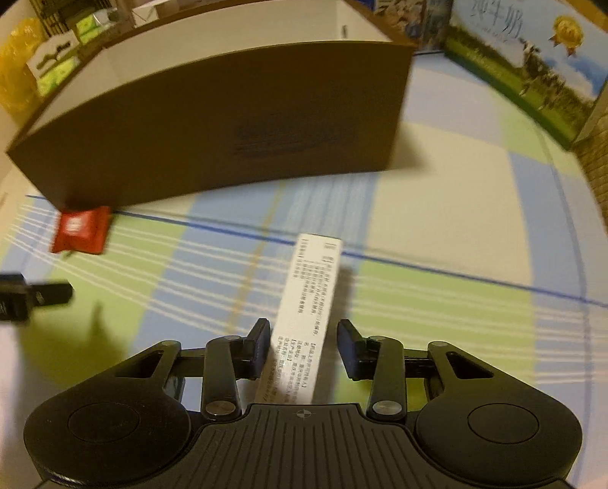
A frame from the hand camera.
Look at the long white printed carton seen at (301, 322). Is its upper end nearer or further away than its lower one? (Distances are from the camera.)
Further away
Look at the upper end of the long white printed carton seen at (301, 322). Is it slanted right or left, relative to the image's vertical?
Right
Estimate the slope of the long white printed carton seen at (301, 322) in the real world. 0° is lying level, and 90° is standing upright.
0°
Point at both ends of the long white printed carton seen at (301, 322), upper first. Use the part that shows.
(319, 234) and (282, 408)
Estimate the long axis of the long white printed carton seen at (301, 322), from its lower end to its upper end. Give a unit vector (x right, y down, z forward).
x=0.20, y=-0.86, z=0.48
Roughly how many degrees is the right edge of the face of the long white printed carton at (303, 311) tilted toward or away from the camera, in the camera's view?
1° toward the camera
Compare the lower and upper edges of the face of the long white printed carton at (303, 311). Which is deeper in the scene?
The upper edge
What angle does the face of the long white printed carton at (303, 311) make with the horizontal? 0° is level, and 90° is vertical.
3°
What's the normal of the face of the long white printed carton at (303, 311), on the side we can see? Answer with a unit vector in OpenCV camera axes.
x=-0.01, y=-0.50, z=-0.87
